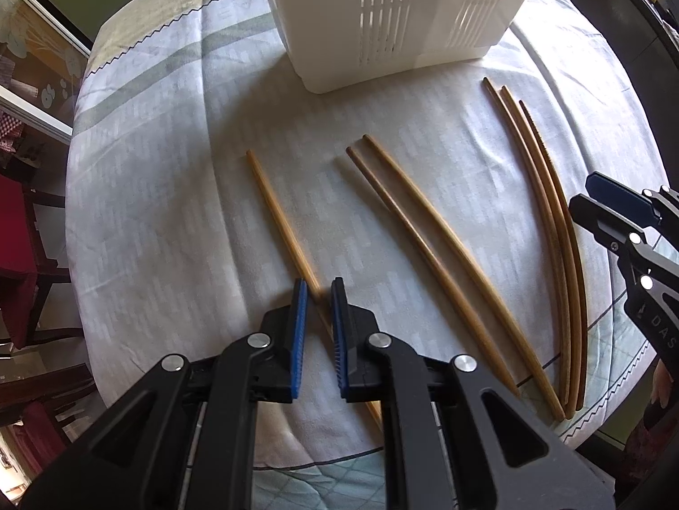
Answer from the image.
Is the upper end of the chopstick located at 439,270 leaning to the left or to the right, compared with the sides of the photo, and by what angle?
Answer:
34° to the left
